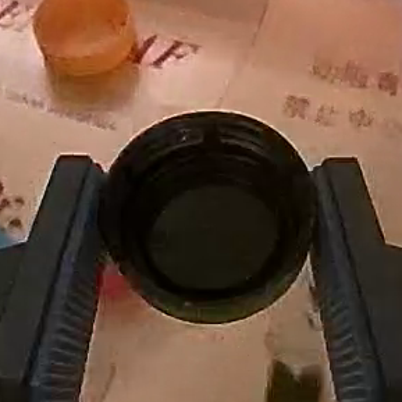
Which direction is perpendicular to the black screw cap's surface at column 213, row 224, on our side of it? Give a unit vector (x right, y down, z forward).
[-0.07, -0.05, -1.00]
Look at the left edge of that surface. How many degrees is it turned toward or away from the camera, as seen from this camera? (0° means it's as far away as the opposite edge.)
3 degrees away
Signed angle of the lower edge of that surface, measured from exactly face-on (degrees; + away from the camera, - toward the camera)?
-1
